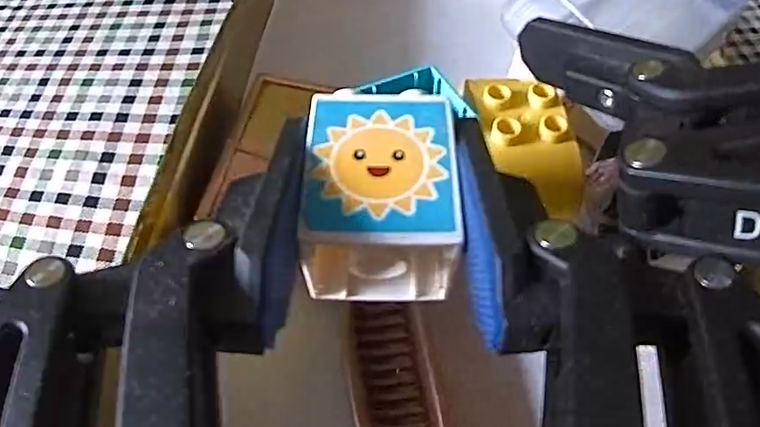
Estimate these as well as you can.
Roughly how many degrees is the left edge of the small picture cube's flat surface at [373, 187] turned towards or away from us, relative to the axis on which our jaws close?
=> 2° away.
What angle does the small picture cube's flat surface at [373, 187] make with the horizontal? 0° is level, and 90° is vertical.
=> 14°.
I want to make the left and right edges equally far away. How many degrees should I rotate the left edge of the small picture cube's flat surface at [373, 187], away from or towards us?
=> Turn it 1° towards us.
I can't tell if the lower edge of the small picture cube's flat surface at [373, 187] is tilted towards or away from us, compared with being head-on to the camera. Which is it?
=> Towards.
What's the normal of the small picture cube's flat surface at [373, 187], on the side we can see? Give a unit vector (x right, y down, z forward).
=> x=-0.01, y=-0.33, z=-0.94
